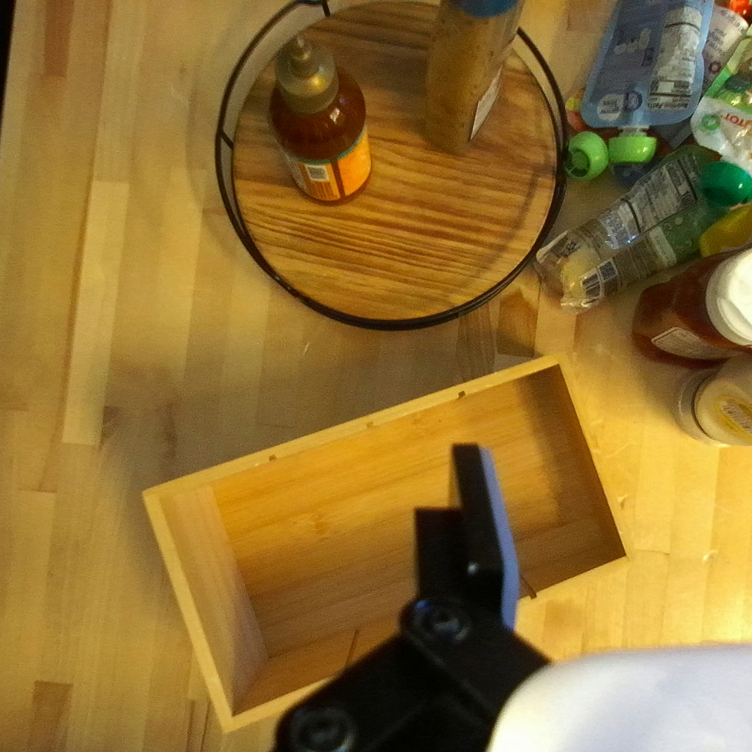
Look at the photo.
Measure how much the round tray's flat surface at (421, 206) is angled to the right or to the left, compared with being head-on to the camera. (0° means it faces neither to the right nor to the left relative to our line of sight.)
0°.
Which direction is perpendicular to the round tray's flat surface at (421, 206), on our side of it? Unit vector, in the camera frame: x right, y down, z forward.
(-0.05, -0.07, -1.00)
